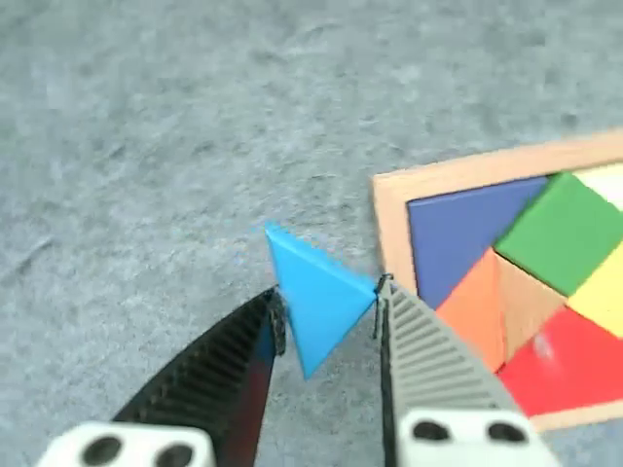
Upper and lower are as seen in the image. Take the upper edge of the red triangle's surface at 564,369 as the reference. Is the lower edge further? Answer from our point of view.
yes
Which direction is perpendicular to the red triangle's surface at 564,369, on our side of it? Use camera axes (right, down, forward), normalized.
(-0.01, 0.33, -0.95)
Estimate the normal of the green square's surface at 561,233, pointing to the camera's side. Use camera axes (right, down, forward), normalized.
(0.00, 0.29, -0.96)
